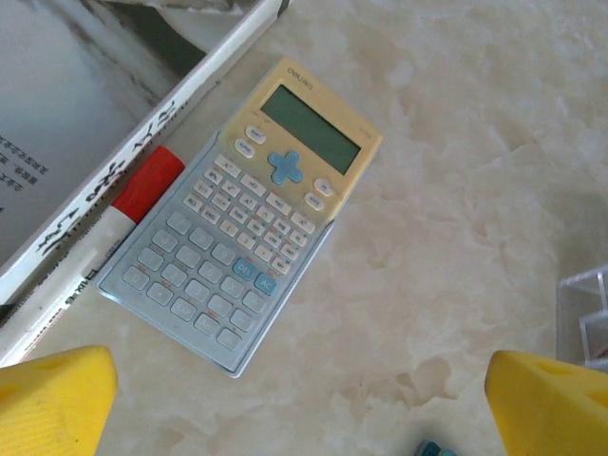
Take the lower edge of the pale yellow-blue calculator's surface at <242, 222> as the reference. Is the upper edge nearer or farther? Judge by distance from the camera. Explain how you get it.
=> Normal (right, down, forward): [0.34, -0.19, -0.92]
Result: farther
